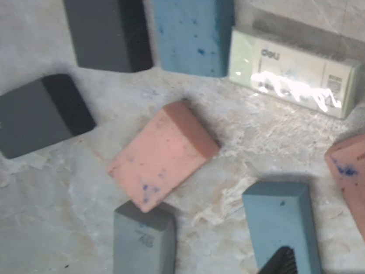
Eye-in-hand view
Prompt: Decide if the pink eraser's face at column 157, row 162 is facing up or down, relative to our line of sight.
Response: down

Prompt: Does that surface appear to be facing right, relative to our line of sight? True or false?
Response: false

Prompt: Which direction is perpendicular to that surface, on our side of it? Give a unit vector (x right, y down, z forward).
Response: (-0.64, 0.38, -0.66)

